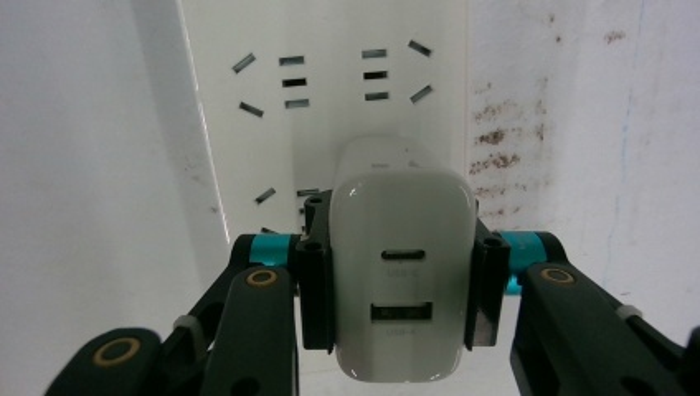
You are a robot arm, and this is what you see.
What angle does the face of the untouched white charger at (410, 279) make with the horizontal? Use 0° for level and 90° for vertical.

3°.

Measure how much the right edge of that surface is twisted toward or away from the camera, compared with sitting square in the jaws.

2° away from the camera.

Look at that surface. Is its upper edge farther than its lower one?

No.

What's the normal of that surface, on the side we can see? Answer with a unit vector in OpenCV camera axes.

(0.04, 0.28, -0.96)

